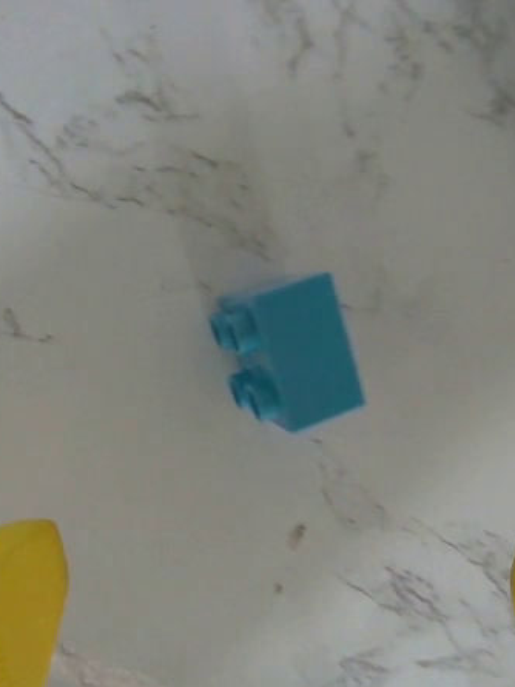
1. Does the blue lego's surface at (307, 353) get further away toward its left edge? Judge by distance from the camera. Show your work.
Normal (right, down, forward): x=0.29, y=0.07, z=-0.95
Result: no
